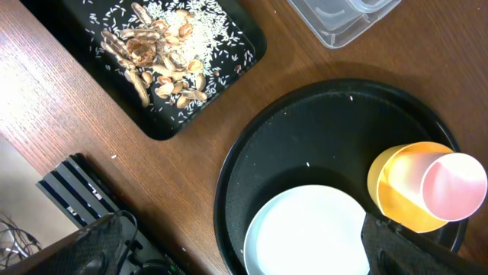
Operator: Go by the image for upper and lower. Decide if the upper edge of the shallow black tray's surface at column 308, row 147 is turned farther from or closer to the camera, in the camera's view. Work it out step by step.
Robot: Normal (right, down, forward): x=0.05, y=0.11, z=-0.99
Result: Closer.
